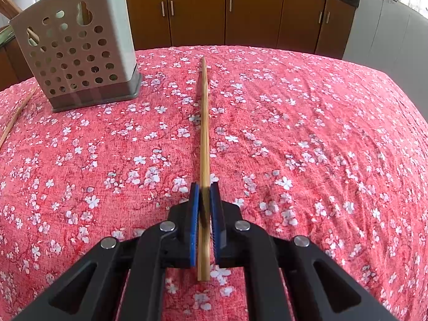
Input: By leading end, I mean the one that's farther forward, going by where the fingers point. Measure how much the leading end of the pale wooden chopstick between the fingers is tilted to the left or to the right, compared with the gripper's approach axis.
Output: 0°
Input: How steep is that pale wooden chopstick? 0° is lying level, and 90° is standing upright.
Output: 0°
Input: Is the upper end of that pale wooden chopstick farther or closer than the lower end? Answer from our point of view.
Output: farther
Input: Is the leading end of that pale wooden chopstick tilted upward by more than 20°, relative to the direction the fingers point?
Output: yes
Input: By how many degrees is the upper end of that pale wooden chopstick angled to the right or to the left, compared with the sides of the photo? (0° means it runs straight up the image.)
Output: 0°
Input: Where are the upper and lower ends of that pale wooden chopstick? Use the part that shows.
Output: 204,56 and 204,280
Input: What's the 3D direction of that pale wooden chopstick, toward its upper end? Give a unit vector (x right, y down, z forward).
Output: [-0.03, -0.82, 0.57]
